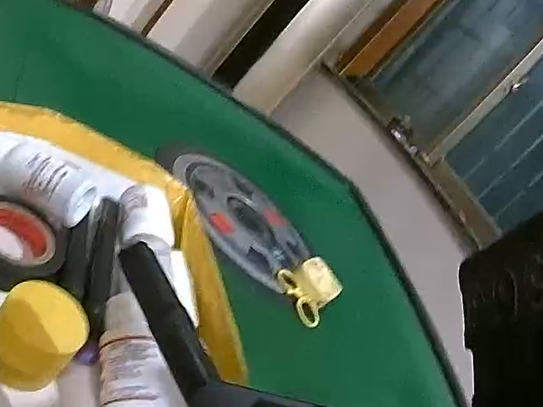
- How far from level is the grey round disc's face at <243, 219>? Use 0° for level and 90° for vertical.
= 0 degrees.
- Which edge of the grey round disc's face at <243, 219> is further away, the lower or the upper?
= Upper.
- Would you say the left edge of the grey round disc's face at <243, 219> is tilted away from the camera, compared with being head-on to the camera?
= No.
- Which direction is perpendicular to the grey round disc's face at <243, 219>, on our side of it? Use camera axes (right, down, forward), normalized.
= x=0.68, y=-0.67, z=-0.30
